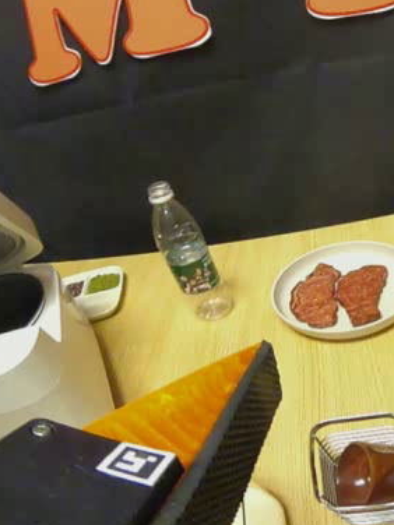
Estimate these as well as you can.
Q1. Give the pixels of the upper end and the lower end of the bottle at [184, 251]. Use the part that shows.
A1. [155, 182] and [218, 318]

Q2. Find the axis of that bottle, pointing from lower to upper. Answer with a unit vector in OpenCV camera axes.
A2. (-0.34, -0.86, -0.39)

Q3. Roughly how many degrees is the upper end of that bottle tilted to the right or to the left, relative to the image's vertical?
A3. left by 25°

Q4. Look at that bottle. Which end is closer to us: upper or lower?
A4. upper

